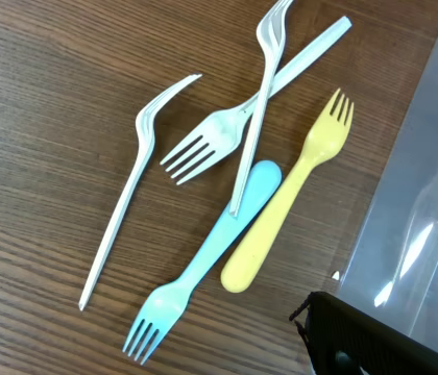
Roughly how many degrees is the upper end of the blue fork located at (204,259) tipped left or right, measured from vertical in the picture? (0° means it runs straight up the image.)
right by 39 deg

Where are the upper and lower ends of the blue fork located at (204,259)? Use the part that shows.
(279,167) and (126,354)

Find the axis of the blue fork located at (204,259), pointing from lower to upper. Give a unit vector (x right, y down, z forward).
[0.62, -0.77, 0.16]

